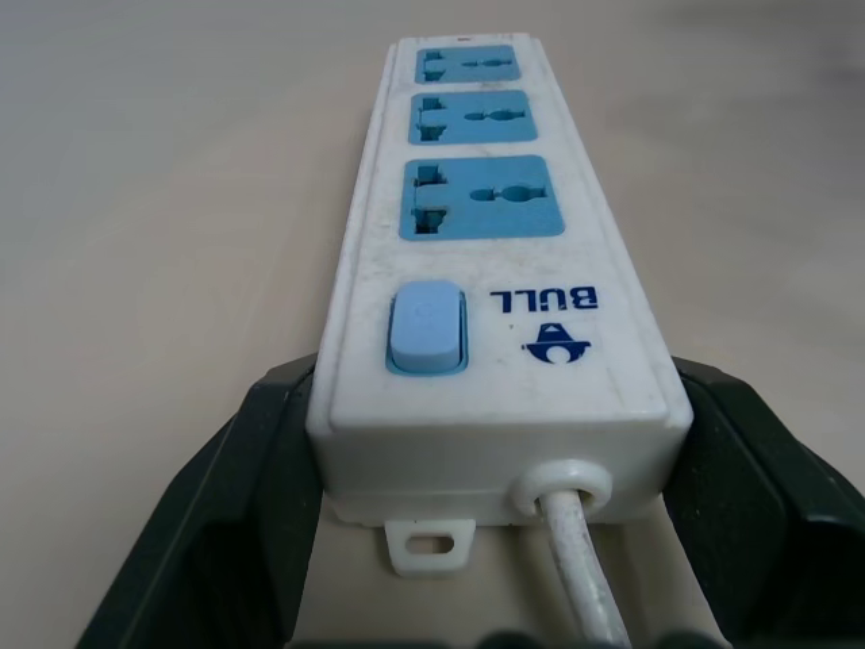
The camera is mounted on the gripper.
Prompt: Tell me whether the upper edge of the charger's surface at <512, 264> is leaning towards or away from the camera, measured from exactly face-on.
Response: Away

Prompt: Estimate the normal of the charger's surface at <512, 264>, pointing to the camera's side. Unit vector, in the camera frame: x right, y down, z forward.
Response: (-0.05, -0.70, -0.71)

